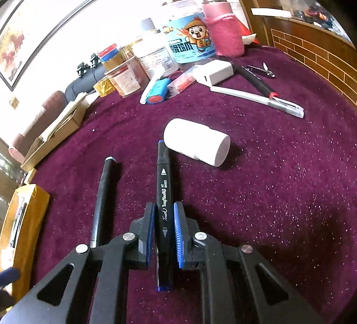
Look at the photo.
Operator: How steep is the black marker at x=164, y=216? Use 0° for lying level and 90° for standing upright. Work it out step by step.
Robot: Ends: upper x=162, y=140; lower x=166, y=290
Axis, lower to upper (right, down, forward): (-0.08, -0.78, 0.62)
Up: (-0.33, -0.58, -0.75)
Result: 0°.
